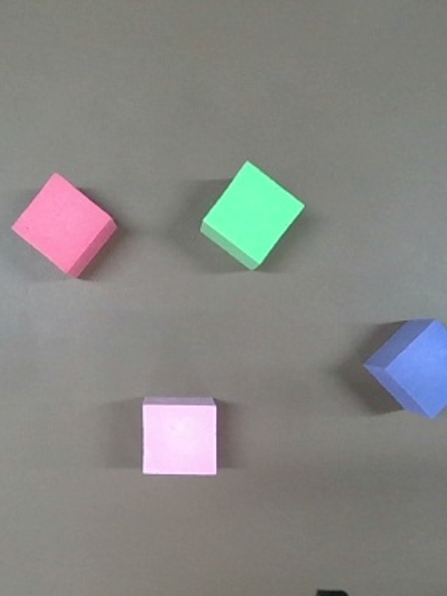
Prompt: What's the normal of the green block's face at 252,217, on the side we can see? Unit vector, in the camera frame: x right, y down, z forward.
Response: [0.11, -0.02, -0.99]

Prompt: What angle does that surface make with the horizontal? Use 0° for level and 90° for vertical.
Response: 2°

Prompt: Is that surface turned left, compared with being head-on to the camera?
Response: no

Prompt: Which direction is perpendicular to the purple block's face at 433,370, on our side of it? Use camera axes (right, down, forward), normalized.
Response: [0.05, -0.05, -1.00]

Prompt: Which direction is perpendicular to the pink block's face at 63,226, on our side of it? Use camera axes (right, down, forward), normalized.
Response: [0.09, -0.05, -0.99]

